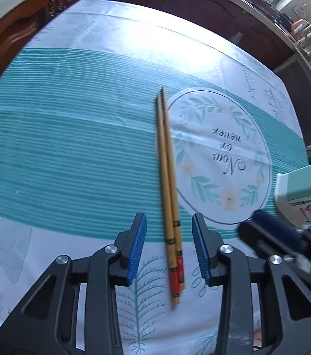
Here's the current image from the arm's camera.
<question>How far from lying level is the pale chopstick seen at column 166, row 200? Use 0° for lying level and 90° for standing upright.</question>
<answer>2 degrees.</answer>
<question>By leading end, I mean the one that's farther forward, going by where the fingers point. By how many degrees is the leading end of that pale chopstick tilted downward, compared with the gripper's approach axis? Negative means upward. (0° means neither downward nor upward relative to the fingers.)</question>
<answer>-60</answer>
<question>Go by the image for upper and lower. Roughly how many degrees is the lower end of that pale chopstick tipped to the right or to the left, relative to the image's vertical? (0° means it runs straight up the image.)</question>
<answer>Right by 5 degrees.</answer>
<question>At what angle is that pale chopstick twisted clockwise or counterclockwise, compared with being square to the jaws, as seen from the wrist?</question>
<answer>CCW by 6 degrees.</answer>
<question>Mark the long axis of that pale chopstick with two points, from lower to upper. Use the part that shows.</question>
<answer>column 176, row 304 and column 158, row 94</answer>
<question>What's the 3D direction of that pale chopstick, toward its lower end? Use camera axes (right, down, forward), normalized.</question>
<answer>[0.07, 0.97, -0.22]</answer>
